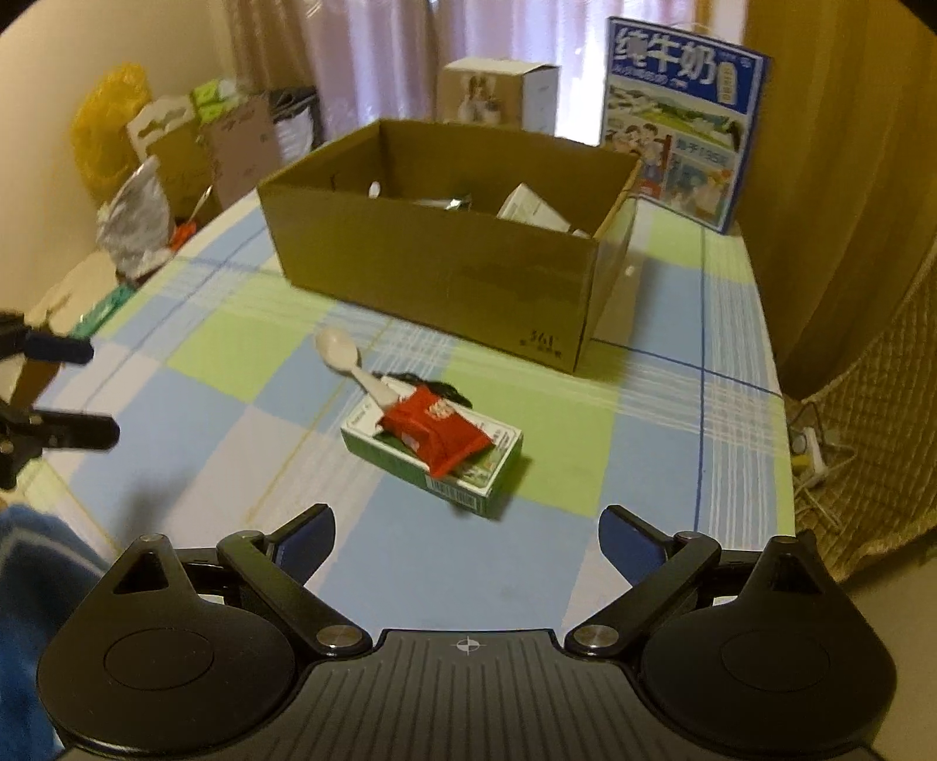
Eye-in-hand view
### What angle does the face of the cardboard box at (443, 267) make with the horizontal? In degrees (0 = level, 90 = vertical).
89 degrees

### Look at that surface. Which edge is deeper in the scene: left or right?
left

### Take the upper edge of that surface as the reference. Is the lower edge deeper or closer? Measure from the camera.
deeper

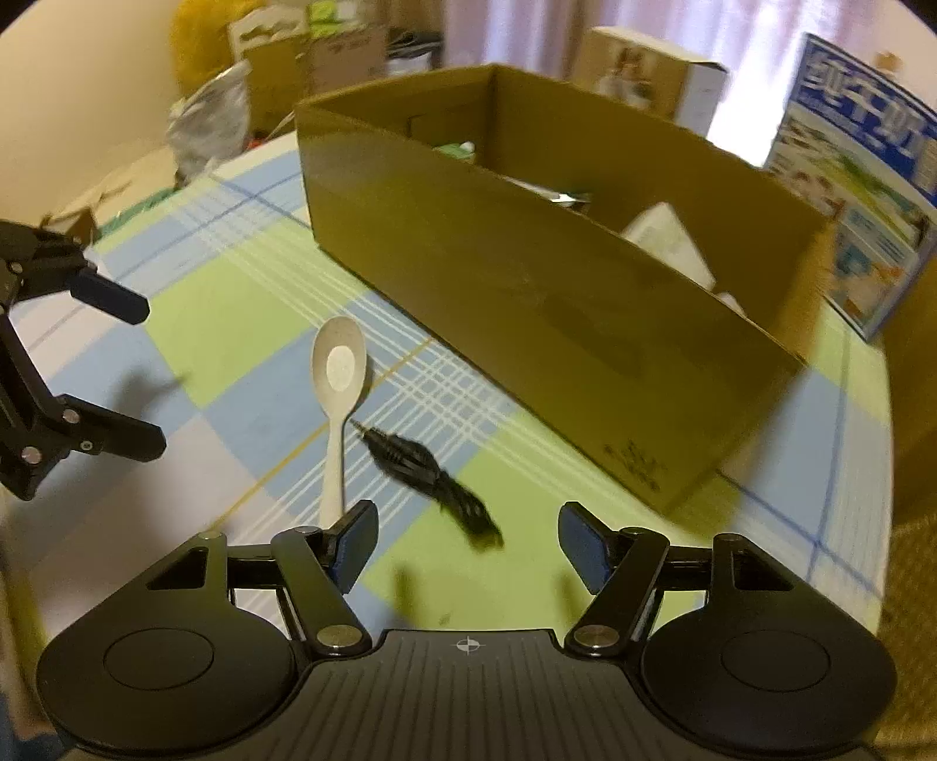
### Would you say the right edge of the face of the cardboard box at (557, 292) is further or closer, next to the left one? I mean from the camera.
closer

